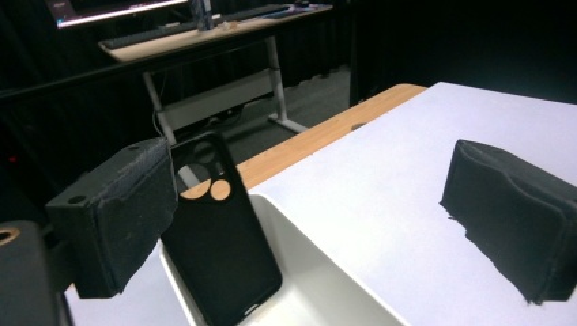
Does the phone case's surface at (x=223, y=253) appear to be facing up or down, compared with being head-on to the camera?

down

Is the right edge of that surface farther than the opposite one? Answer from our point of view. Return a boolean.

true

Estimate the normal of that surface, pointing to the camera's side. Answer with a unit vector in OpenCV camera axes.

[0.50, 0.08, -0.86]

